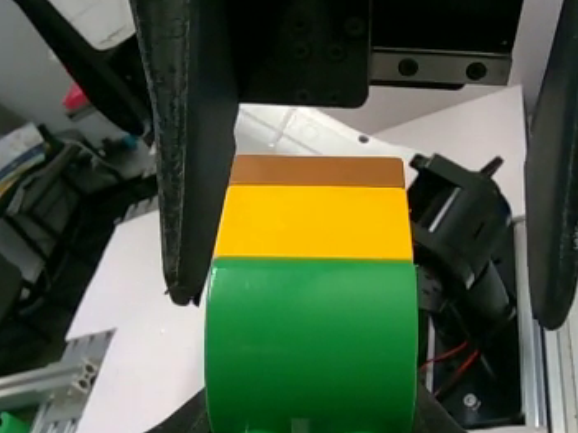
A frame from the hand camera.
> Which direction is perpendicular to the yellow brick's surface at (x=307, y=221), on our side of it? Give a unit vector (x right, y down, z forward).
[-0.02, -0.77, -0.64]
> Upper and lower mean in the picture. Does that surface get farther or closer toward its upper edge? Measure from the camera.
Farther
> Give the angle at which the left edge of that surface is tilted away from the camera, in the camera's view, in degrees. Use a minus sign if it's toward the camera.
0
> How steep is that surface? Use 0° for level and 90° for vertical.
30 degrees
